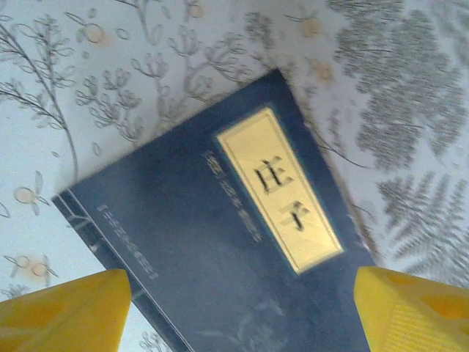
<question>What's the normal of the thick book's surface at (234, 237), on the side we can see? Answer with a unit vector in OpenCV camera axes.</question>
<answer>x=0.09, y=0.22, z=-0.97</answer>
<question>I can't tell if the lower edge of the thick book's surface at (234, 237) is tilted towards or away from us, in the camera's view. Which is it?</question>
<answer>away</answer>
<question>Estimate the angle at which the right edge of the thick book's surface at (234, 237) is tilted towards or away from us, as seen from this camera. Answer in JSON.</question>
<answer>{"direction": "away", "degrees": 5}</answer>
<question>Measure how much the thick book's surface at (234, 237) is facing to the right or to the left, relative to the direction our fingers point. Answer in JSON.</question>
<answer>{"direction": "right", "degrees": 6}</answer>
